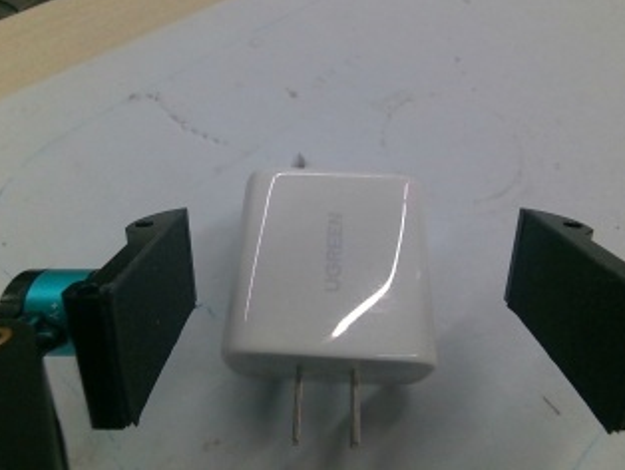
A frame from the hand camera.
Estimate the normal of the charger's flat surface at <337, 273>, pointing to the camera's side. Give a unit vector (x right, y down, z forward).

x=0.03, y=-0.47, z=-0.88

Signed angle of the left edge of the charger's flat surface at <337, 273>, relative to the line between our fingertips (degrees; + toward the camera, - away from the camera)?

2

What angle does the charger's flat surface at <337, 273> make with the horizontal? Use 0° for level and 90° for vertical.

0°

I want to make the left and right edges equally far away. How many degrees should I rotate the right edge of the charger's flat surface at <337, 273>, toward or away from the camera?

Turn it toward the camera by 5°

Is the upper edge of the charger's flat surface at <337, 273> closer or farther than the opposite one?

Farther

